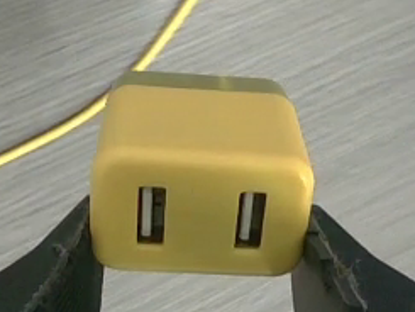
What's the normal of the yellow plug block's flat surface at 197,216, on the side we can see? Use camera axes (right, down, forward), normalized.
[0.00, 0.47, -0.88]
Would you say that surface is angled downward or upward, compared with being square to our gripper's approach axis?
up
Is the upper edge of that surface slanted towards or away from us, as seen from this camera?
towards
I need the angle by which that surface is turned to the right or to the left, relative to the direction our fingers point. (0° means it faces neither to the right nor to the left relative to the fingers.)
0°
